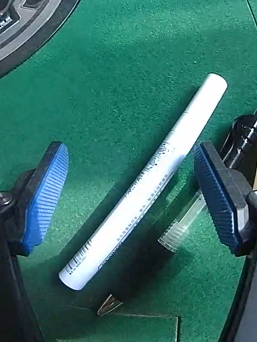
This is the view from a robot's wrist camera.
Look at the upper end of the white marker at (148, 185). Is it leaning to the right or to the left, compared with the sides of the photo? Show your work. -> Ends: upper (220, 76); lower (66, 285)
Result: to the right
